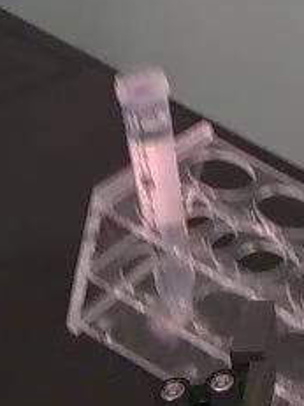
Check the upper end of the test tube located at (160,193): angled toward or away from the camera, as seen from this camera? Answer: Toward the camera.
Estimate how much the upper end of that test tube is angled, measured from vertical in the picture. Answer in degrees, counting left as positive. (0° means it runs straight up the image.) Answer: 11
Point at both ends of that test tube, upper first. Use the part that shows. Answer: (137,70) and (185,319)
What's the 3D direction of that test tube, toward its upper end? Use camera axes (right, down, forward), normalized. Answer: x=-0.18, y=-0.83, z=-0.53
